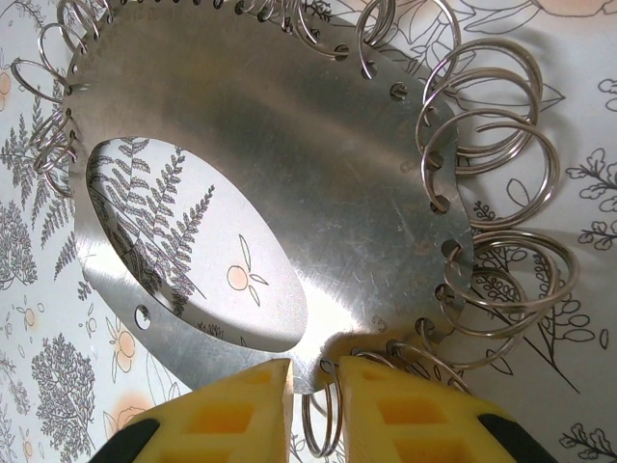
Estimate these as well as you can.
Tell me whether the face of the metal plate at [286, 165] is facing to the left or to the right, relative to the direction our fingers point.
Left.
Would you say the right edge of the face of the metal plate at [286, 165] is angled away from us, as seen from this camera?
No.
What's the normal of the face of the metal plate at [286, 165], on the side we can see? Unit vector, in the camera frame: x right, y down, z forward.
x=-0.54, y=0.09, z=-0.83
